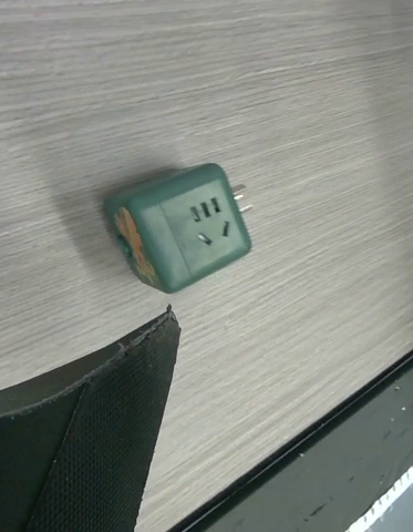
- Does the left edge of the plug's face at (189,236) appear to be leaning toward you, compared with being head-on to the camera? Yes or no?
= yes
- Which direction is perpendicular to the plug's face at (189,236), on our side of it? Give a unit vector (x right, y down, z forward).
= x=0.41, y=0.08, z=-0.91
